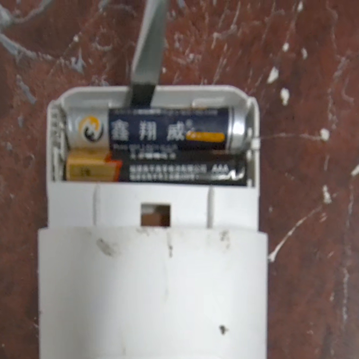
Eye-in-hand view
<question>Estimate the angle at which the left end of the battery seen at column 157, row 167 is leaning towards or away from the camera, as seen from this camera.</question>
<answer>Towards the camera by 2°</answer>
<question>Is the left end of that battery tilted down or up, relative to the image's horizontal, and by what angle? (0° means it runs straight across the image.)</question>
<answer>Up by 2°</answer>
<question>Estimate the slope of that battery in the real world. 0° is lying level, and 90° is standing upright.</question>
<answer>16°</answer>
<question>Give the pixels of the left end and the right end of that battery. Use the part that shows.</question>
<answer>column 65, row 164 and column 248, row 170</answer>
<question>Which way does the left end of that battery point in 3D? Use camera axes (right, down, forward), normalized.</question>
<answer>x=-1.00, y=-0.04, z=-0.08</answer>
